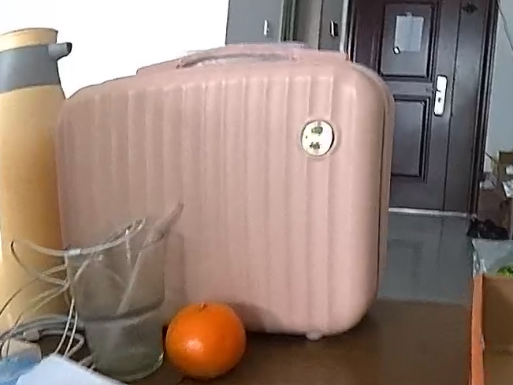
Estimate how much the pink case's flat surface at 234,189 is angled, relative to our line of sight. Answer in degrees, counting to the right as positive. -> -19
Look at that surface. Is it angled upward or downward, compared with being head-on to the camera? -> Downward.
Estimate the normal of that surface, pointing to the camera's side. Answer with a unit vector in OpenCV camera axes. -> x=-0.29, y=0.18, z=-0.94
